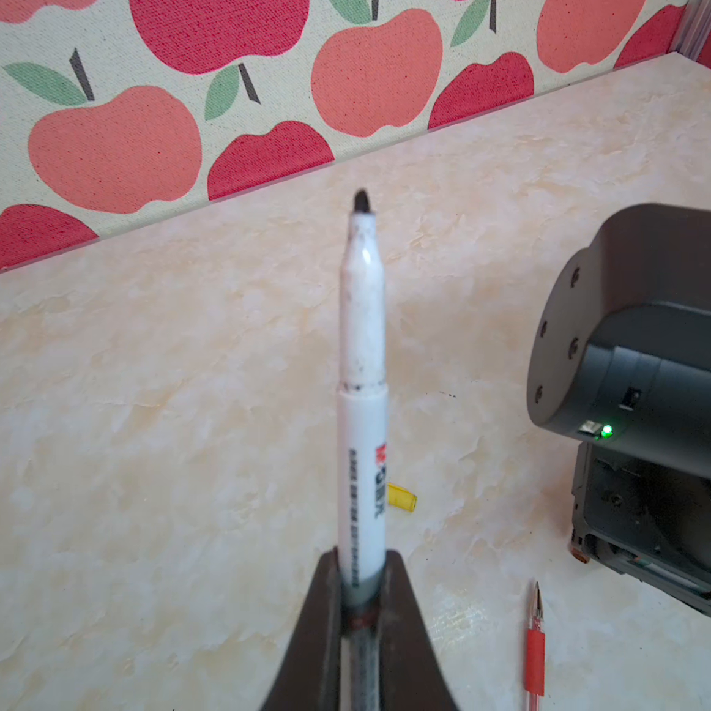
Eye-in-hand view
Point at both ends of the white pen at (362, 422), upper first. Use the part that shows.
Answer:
(363, 190) and (362, 710)
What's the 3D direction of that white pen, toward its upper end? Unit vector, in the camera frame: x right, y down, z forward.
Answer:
(0.00, -0.98, -0.20)
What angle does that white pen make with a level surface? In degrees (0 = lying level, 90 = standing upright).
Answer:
45 degrees
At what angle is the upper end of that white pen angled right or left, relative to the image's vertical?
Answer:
0 degrees
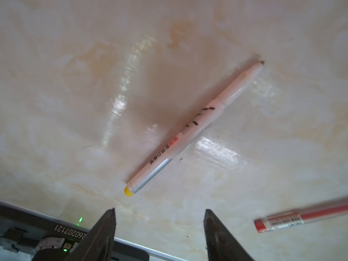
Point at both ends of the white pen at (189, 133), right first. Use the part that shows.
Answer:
(264, 62) and (125, 193)
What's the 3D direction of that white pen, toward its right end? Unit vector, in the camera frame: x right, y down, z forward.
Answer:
(0.70, -0.66, -0.29)
